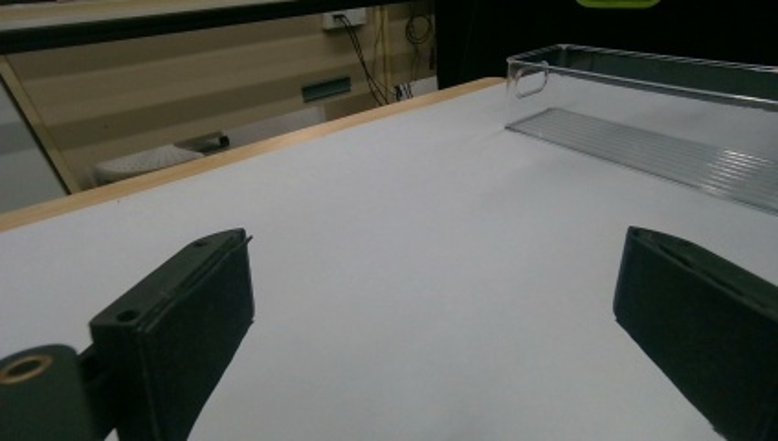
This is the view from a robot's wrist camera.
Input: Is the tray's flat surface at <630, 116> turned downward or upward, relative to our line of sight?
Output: Downward.
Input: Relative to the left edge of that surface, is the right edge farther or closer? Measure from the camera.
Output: Closer.
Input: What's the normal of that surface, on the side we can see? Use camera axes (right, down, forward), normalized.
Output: (-0.80, 0.40, -0.45)
